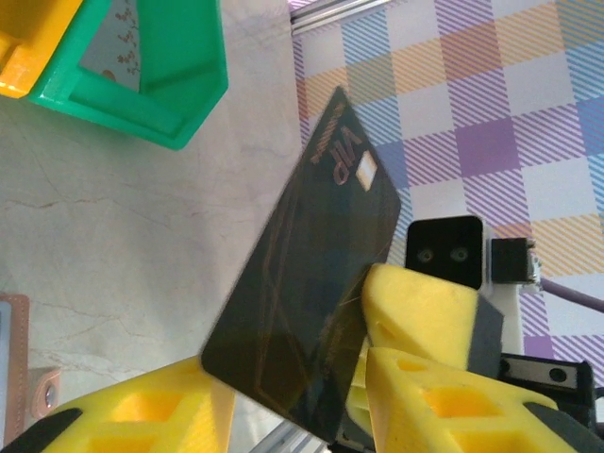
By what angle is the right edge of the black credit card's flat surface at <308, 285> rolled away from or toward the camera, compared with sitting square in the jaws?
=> 50 degrees away
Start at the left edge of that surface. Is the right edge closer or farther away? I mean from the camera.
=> Farther away
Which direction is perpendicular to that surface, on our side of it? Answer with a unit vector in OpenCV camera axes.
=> x=0.77, y=-0.07, z=-0.63
